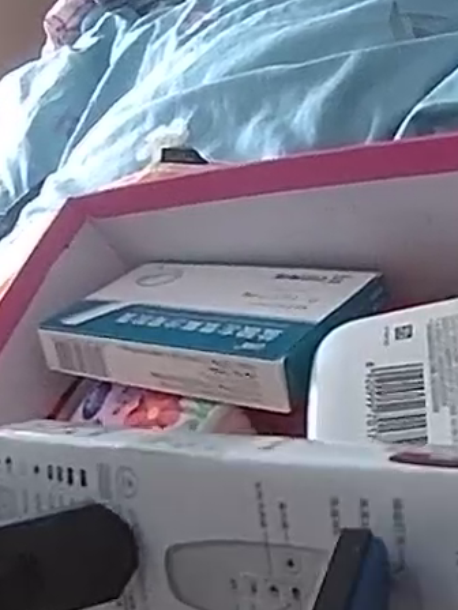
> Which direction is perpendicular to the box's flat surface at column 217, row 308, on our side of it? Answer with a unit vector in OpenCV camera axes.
[-0.23, -0.90, -0.37]
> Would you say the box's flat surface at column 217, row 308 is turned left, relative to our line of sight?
yep
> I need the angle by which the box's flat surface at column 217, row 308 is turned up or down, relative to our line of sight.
68° up
